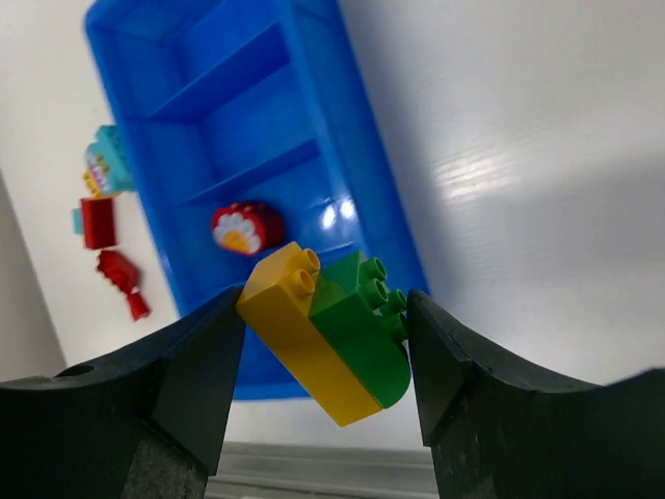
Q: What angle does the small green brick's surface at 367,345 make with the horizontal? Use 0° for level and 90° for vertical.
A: 28 degrees
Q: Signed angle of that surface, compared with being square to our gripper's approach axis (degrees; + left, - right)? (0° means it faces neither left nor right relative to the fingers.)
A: 4
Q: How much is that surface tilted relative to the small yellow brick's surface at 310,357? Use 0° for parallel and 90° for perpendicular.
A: 2 degrees
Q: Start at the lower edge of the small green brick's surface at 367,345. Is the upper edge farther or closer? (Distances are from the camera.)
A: closer
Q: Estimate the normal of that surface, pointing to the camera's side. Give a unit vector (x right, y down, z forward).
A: x=-0.09, y=0.41, z=-0.91
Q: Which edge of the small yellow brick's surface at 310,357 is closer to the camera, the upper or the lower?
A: the upper edge
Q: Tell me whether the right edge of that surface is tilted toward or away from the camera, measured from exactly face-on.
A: toward the camera
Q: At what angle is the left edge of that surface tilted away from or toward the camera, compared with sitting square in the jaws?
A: 6 degrees away from the camera
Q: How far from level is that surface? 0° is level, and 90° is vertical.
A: 25 degrees
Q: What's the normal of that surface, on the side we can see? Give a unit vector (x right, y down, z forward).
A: x=-0.13, y=0.40, z=-0.91
